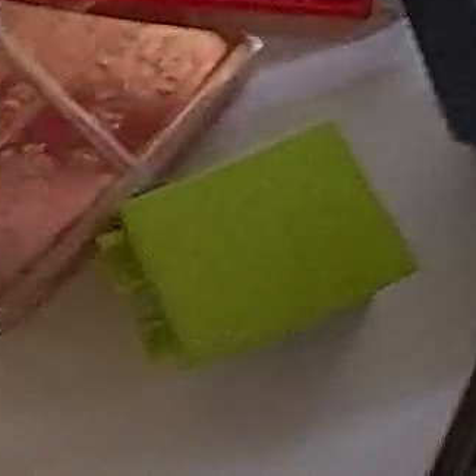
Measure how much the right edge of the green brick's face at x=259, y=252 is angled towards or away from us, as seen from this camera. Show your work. Normal (right, down, forward): (0.10, -0.16, -0.98)
Result: 7° away from us
